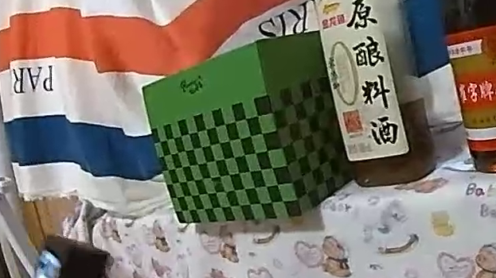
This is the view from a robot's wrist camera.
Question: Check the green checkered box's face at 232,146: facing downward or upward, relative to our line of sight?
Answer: Down.

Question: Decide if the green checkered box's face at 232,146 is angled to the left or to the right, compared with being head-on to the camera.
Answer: Left.

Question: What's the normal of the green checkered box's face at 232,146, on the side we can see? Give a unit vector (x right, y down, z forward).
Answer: [-0.67, 0.28, -0.69]

